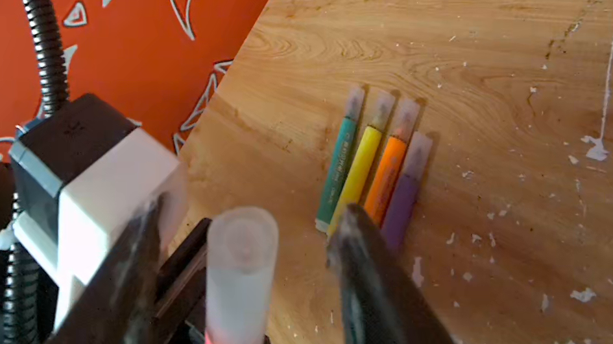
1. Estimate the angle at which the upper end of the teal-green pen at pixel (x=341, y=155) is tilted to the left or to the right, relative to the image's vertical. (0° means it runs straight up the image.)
15 degrees to the right.
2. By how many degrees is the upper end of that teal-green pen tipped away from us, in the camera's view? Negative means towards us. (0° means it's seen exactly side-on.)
20
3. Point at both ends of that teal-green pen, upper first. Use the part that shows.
(x=359, y=86) and (x=321, y=231)
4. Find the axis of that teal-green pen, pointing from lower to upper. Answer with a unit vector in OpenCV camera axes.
(0.33, -0.90, 0.29)
